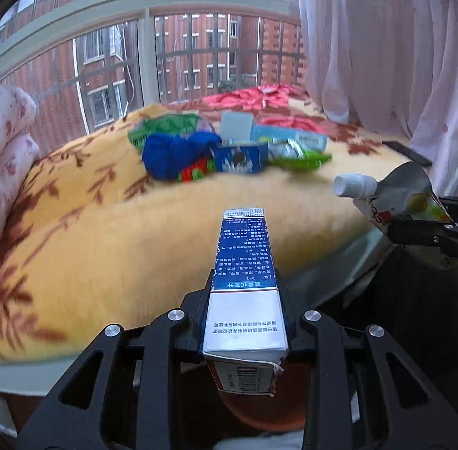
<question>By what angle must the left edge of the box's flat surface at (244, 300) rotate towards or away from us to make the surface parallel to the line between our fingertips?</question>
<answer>turn it towards us by 3°</answer>
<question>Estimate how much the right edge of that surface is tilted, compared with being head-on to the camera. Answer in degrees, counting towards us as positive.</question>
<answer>3</answer>
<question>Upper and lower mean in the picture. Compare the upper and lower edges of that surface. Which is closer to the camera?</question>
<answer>lower</answer>
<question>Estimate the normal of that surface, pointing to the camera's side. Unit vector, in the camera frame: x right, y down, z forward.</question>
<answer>(-0.07, -0.87, -0.48)</answer>
